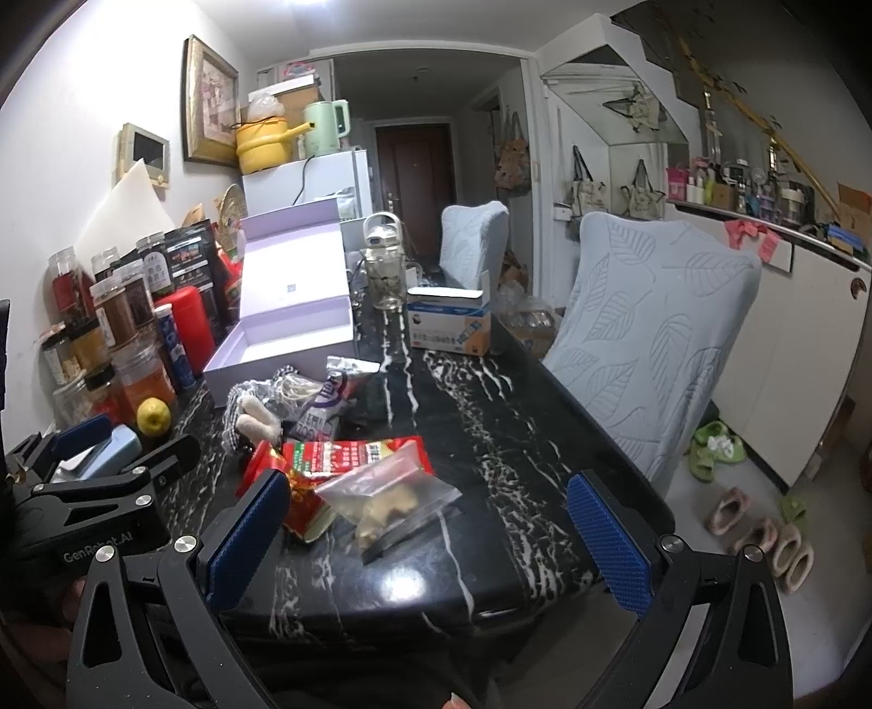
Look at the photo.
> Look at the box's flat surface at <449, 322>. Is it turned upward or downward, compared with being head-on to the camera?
Down
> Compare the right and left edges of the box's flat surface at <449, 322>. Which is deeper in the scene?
Left
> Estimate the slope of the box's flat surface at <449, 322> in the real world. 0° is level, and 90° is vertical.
87°
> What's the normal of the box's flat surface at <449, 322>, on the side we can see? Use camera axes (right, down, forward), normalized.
[-0.42, 0.39, -0.82]
